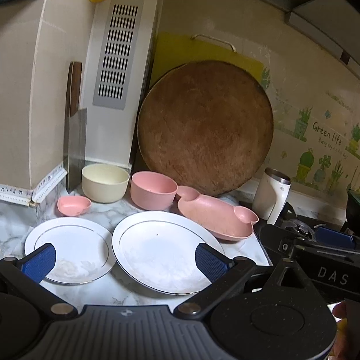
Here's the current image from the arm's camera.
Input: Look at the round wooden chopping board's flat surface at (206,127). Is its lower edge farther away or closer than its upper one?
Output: farther away
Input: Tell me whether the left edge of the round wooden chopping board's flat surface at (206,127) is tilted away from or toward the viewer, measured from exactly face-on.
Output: toward
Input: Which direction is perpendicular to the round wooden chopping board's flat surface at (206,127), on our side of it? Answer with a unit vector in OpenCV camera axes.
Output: x=0.18, y=0.47, z=-0.86
